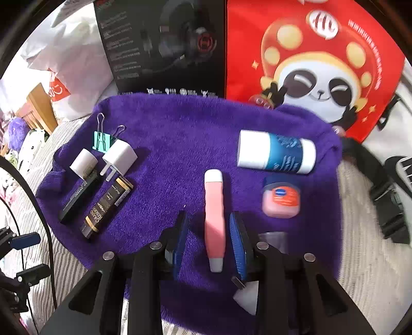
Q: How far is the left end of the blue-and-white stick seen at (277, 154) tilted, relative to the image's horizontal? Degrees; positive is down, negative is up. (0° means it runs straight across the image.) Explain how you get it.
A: Ends: left (237, 149); right (315, 160)
Result: -8
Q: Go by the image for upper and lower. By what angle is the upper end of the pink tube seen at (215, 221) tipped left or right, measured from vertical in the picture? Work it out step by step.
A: Ends: upper (213, 169); lower (216, 272)
Result: 2° left
